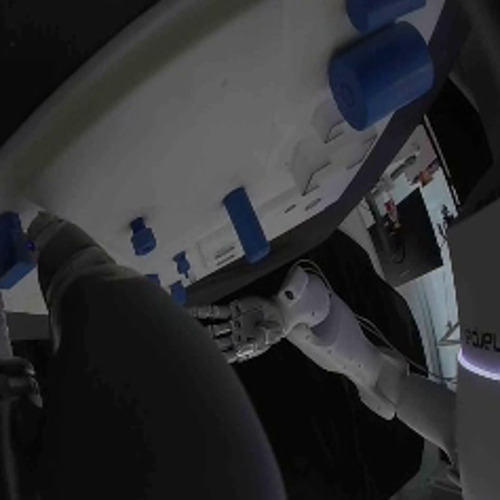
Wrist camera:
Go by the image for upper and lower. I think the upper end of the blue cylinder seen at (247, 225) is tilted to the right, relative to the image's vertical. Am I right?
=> No.
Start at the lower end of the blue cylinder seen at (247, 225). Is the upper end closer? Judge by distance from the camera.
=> No.
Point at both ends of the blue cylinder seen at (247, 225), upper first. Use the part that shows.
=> (232, 192) and (261, 258)
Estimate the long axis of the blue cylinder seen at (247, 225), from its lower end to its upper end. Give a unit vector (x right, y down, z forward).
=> (-0.46, -0.88, 0.14)
